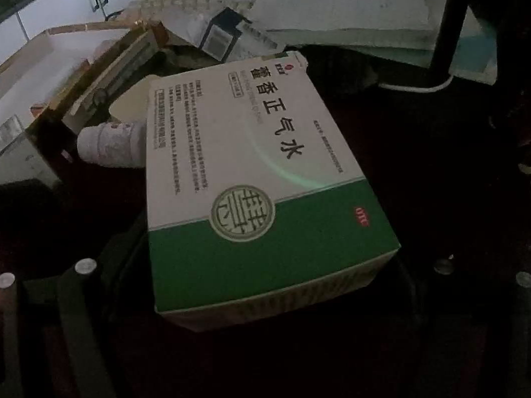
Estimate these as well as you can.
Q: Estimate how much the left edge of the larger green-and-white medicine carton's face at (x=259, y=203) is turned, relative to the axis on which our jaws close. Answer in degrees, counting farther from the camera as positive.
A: 4
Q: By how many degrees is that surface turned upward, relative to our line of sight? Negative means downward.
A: 29
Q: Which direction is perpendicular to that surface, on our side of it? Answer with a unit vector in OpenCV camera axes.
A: [-0.07, -0.49, -0.87]
